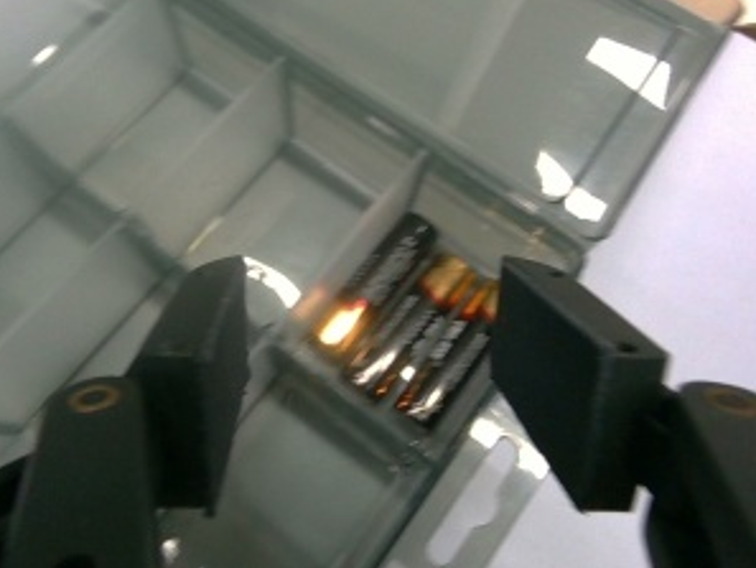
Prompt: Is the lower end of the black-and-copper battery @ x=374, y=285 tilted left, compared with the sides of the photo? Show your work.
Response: Ends: lower x=323, y=349; upper x=425, y=220
Result: yes

